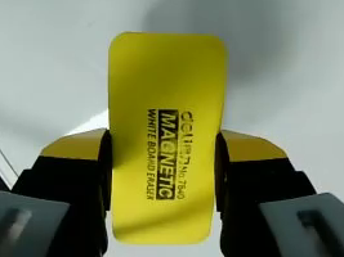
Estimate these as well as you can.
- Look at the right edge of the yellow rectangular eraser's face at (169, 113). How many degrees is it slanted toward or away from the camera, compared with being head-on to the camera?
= 2° away
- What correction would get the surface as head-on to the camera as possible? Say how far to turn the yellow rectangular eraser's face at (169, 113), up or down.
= turn it 11° up
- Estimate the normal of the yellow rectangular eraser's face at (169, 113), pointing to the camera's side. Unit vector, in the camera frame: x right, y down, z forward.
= x=0.04, y=0.25, z=-0.97
